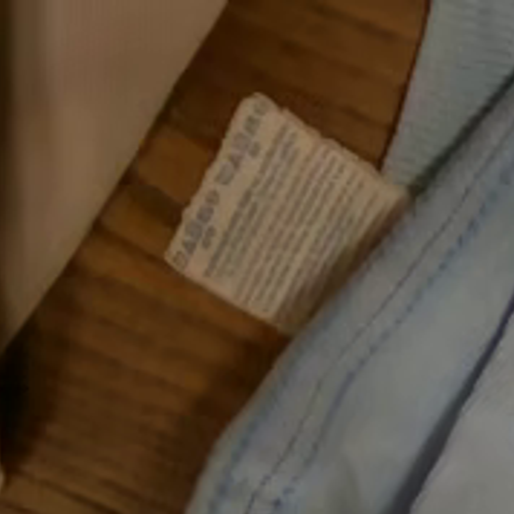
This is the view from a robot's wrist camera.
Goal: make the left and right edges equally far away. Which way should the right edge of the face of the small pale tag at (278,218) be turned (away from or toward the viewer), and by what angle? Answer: turn it 7° away from the viewer
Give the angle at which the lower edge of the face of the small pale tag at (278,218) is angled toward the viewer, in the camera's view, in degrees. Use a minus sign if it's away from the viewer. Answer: -2
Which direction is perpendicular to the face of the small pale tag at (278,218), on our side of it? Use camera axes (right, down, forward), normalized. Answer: x=-0.14, y=0.07, z=-0.99
